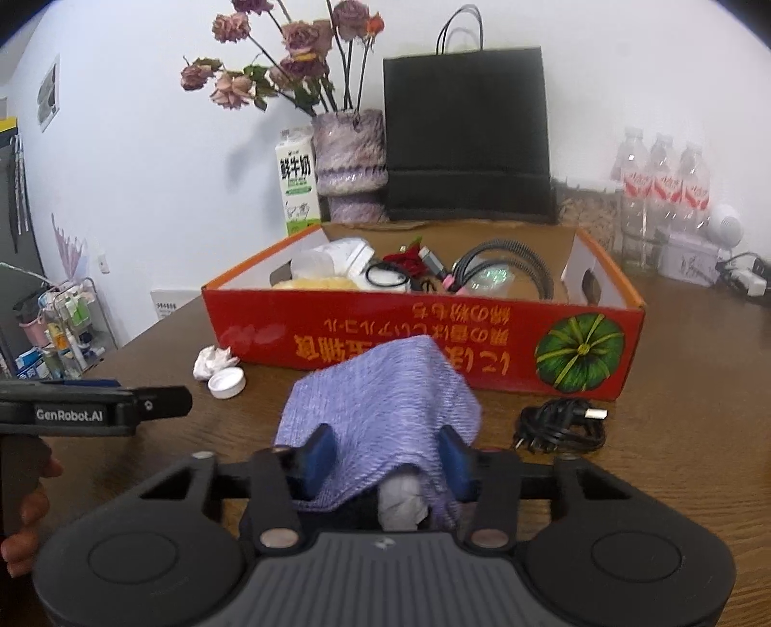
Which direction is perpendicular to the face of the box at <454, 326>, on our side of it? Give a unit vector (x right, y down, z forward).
[-0.29, 0.47, -0.83]
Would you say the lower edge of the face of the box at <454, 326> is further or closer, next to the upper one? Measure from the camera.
Further.
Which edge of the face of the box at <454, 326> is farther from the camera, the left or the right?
The left edge.
